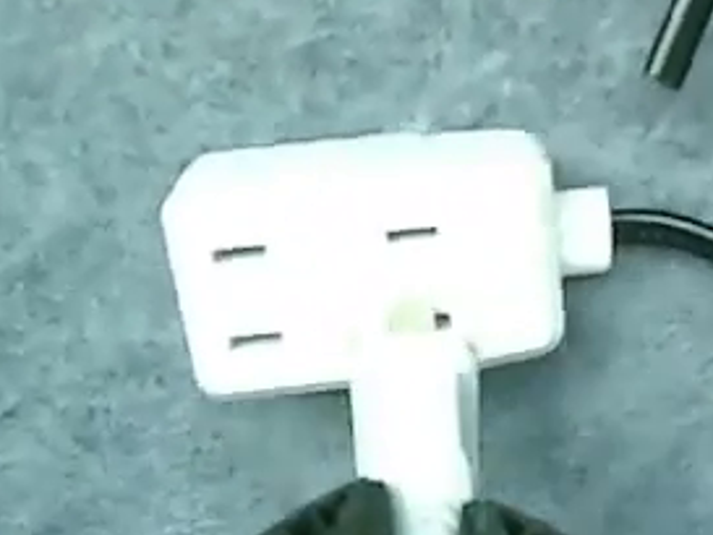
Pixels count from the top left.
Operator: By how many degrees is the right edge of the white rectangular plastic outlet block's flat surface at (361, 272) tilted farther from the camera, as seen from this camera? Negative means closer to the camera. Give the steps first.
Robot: Normal (right, down, forward): [-0.07, 0.37, -0.93]
Result: -4
